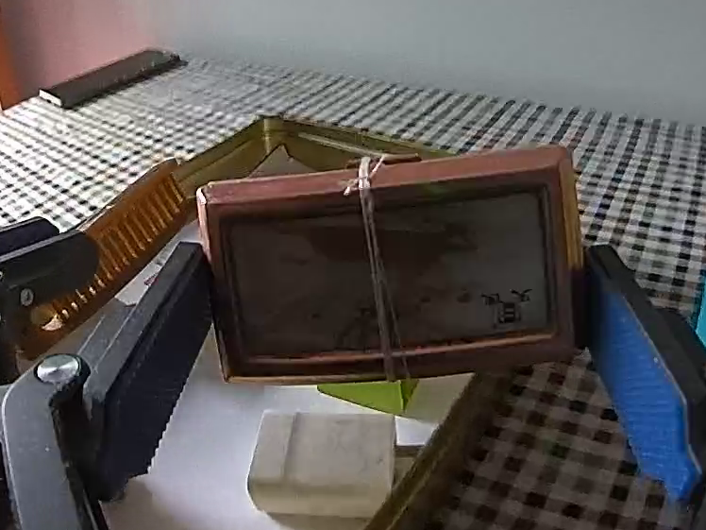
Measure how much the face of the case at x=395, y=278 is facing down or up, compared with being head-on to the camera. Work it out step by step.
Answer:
Normal (right, down, forward): x=-0.15, y=0.21, z=-0.97
Result: down by 14°
